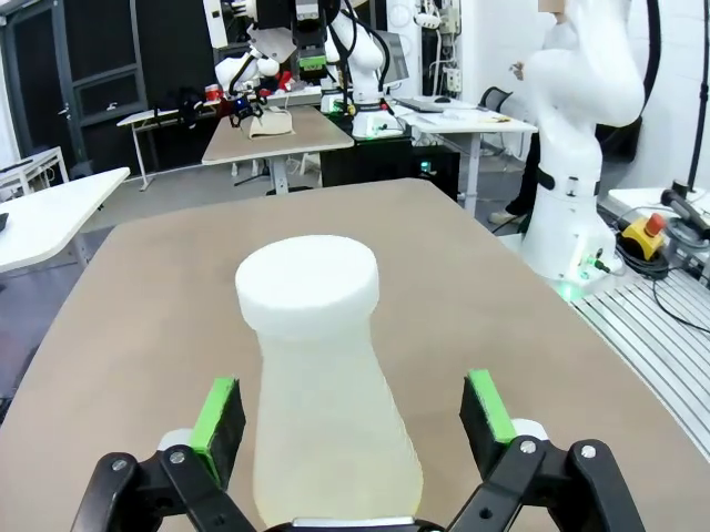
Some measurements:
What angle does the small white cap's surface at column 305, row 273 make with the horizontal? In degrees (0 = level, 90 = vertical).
2°
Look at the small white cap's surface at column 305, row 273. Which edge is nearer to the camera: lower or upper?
lower
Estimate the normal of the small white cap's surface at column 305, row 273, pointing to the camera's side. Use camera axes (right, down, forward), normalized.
[-0.03, -0.85, -0.52]
